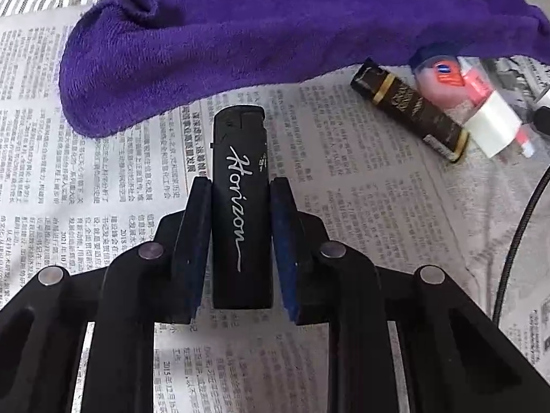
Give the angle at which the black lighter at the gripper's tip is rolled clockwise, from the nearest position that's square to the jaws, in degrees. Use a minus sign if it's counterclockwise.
-1
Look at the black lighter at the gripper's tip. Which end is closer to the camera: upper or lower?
Lower.
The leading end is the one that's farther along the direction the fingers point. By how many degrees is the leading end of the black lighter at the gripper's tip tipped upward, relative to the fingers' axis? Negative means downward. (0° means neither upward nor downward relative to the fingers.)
46
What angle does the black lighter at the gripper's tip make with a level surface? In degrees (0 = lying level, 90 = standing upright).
4°.
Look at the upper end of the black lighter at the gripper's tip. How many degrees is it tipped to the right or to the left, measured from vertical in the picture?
1° left.
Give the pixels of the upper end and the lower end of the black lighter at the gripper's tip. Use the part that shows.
(240, 105) and (243, 309)
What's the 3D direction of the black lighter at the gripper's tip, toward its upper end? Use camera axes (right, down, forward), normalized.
(-0.05, -0.98, 0.19)
